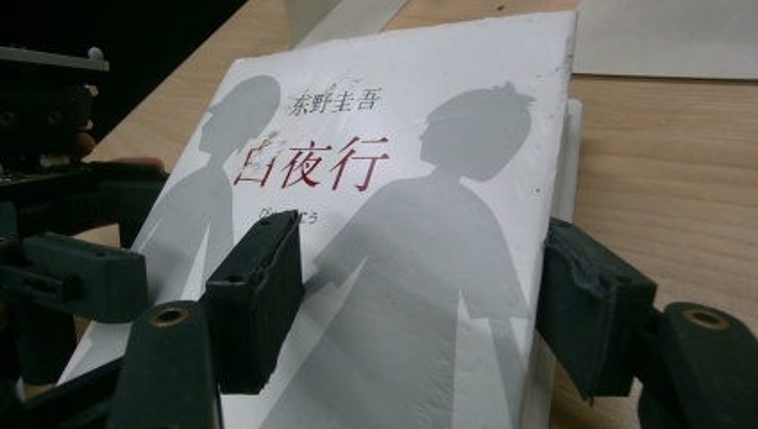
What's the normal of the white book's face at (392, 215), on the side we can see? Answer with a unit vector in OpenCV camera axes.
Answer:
[-0.38, -0.49, -0.79]
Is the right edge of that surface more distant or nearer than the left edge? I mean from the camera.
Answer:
Nearer.
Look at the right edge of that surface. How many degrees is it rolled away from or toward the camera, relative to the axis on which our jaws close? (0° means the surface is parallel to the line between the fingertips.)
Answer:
23 degrees toward.
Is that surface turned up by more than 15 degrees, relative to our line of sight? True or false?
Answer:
True.
